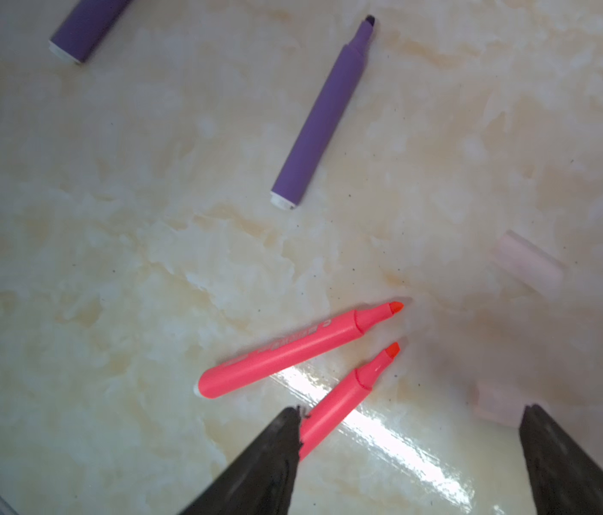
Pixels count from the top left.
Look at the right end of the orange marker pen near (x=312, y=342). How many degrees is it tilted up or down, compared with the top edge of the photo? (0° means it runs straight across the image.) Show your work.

Ends: right (x=403, y=304); left (x=195, y=390)
Result: 23° up.

